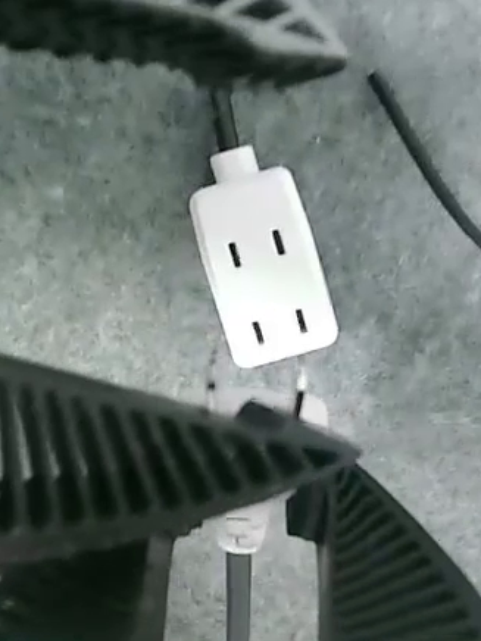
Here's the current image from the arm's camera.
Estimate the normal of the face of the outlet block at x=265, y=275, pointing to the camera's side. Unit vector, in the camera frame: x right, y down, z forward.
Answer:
(-0.01, 0.22, -0.98)
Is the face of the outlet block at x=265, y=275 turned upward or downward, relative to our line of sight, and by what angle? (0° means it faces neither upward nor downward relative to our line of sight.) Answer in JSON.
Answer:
{"direction": "down", "degrees": 9}
